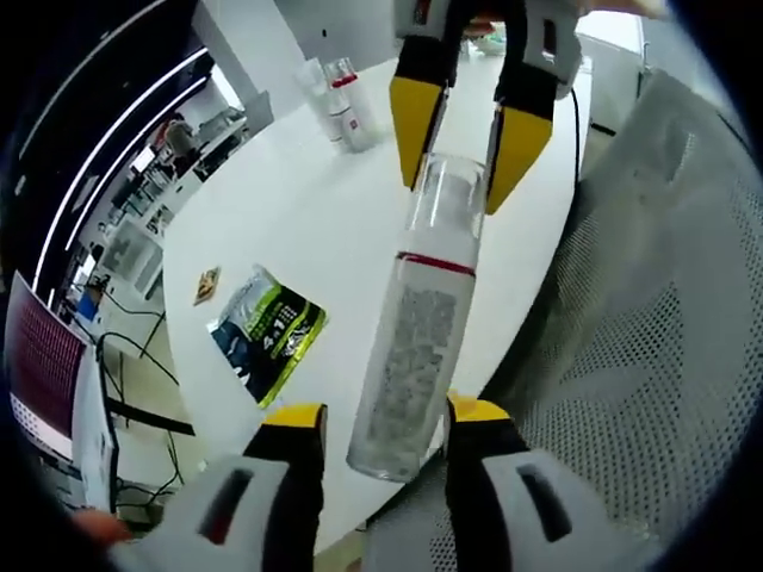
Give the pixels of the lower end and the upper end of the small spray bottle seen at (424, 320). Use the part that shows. (383, 479) and (451, 156)
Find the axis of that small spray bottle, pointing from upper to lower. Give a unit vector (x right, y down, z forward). x=-0.21, y=0.98, z=-0.07
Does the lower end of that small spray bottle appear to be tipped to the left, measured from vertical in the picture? Yes
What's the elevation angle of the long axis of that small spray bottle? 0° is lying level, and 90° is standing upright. 21 deg
